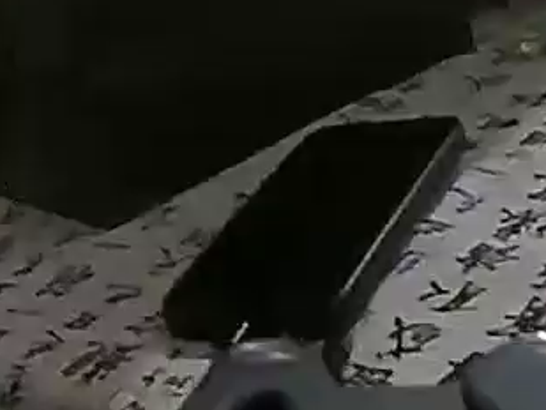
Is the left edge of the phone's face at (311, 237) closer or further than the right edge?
further

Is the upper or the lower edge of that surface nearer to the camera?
the lower edge

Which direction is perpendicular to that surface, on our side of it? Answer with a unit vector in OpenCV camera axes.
x=-0.27, y=-0.90, z=-0.34

